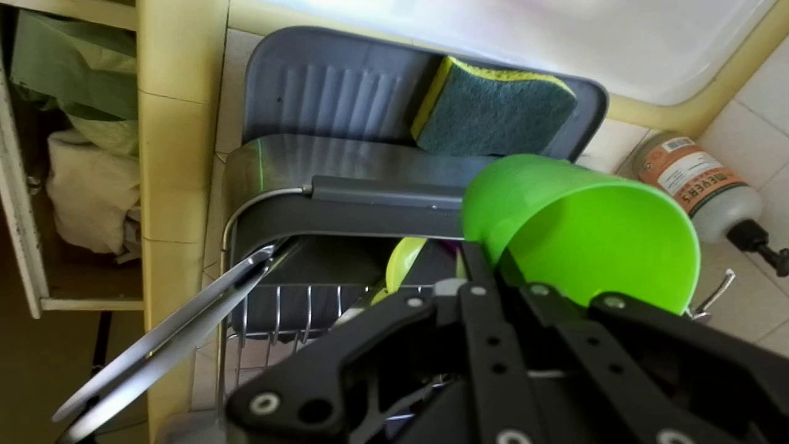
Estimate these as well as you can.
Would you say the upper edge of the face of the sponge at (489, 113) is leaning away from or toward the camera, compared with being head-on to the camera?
Toward
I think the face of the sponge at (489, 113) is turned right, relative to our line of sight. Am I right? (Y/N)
Y
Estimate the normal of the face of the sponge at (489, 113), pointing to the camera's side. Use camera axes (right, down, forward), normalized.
[0.22, 0.70, -0.68]
